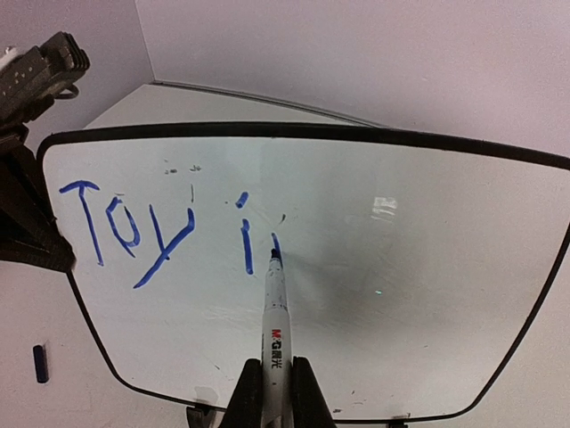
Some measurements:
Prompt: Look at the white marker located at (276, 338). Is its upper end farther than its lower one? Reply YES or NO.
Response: YES

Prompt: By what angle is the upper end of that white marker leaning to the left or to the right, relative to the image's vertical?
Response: to the left by 1°

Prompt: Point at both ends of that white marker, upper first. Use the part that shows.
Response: (275, 250) and (277, 427)

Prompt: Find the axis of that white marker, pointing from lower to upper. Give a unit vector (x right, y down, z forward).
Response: [-0.03, -0.48, 0.88]

